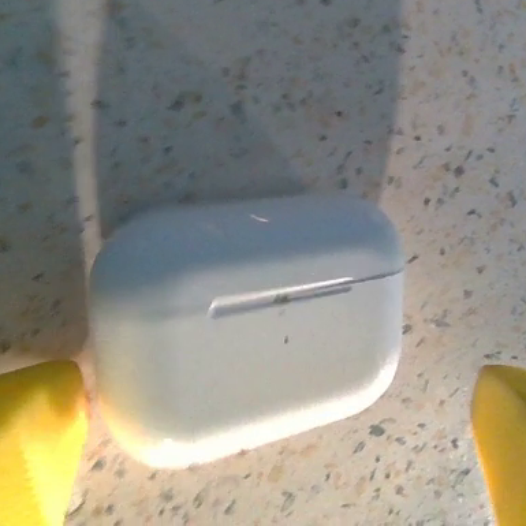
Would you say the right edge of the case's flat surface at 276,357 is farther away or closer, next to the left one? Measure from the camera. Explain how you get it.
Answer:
Normal (right, down, forward): x=0.43, y=0.25, z=-0.87
Result: Farther away
